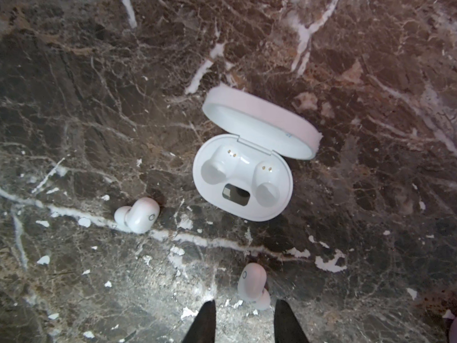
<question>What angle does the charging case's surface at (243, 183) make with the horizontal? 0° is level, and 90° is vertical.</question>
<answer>5°</answer>
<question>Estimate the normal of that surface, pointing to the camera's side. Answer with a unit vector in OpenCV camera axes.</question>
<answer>[-0.12, -0.02, -0.99]</answer>
